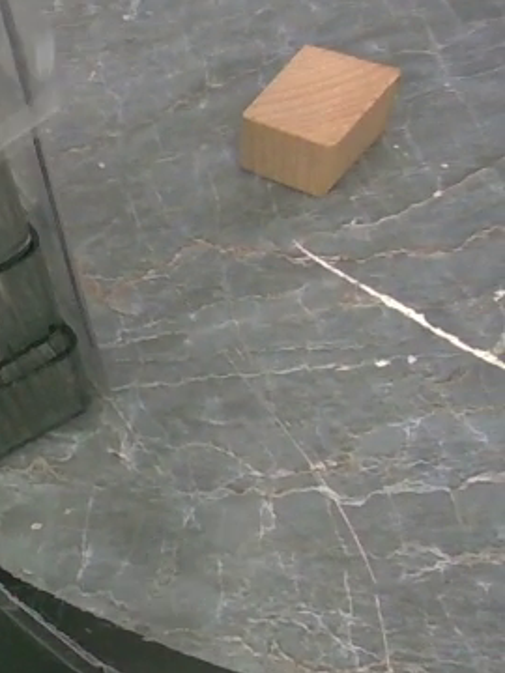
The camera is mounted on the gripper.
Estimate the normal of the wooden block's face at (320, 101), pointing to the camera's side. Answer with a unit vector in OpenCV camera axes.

x=0.02, y=-0.40, z=-0.92

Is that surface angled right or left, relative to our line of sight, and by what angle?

right by 1°

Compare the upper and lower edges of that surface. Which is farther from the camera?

the upper edge

